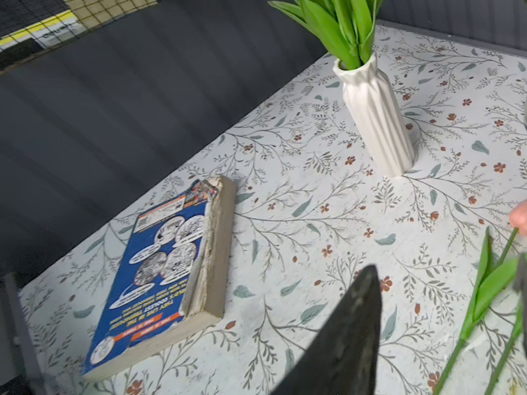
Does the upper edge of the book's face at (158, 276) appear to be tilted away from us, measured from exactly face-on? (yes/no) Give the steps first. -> Normal (right, down, forward): (-0.55, -0.55, -0.63)
Result: yes
